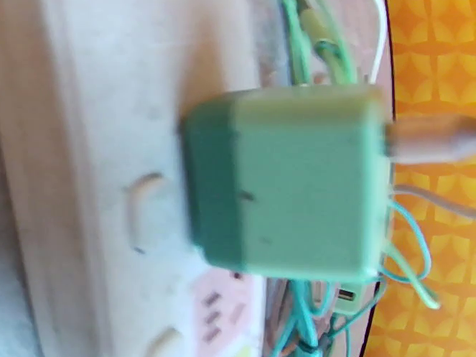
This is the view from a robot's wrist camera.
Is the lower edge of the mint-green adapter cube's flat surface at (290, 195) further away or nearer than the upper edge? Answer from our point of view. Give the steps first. Normal (right, down, forward): (-0.23, 0.37, -0.90)
Result: further away
